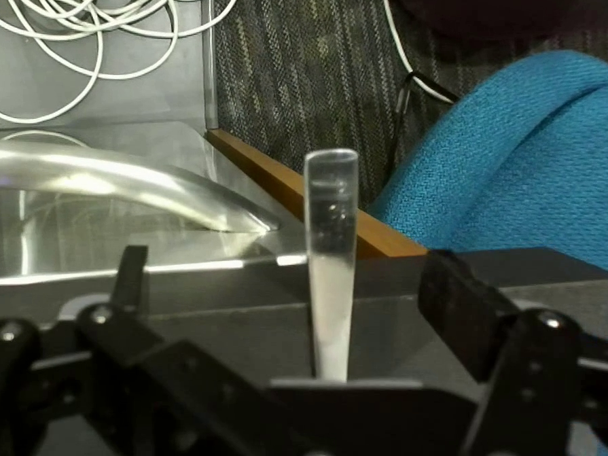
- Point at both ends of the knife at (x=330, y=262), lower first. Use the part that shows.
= (x=329, y=380) and (x=331, y=149)
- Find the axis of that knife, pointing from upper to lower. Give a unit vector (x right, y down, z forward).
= x=0.00, y=0.95, z=0.31
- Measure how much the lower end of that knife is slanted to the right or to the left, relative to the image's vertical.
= to the left by 1 deg
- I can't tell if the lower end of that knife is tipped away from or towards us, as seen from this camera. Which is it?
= away from us
